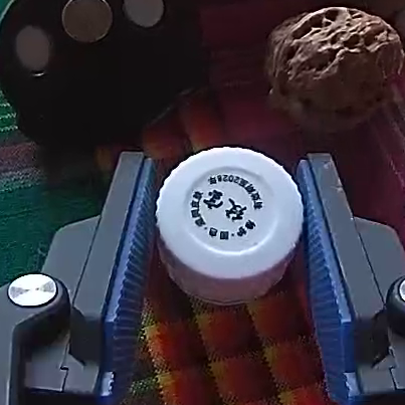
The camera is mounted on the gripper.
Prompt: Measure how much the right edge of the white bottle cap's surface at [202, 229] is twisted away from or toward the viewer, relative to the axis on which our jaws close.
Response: 0°

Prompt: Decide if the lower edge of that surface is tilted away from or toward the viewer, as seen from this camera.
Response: toward

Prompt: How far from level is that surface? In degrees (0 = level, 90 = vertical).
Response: 5°

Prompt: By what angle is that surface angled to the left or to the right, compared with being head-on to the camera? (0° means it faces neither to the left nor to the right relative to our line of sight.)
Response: left by 1°

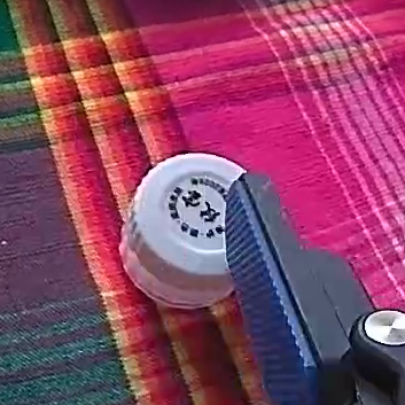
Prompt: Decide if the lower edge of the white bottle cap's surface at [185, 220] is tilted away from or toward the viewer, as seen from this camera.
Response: toward

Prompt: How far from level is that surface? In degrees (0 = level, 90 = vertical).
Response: 2°

